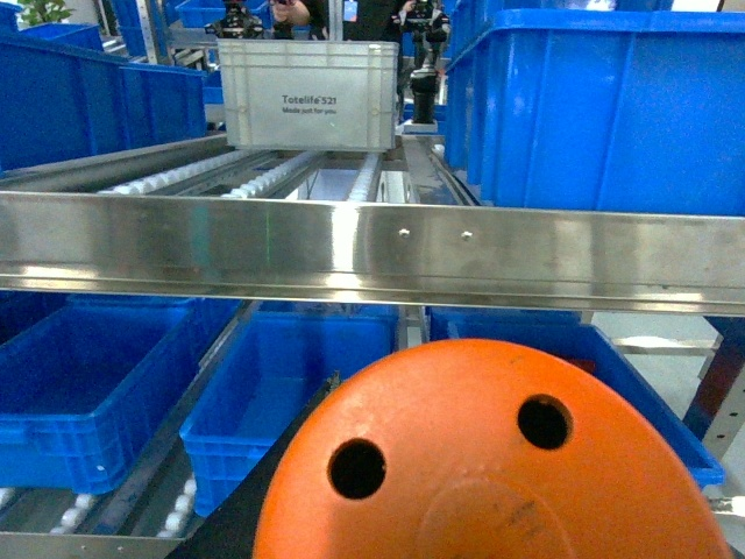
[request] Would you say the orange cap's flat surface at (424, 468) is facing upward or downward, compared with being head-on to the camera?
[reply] up
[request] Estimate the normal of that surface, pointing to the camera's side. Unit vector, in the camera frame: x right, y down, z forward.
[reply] x=-0.13, y=-0.58, z=-0.80
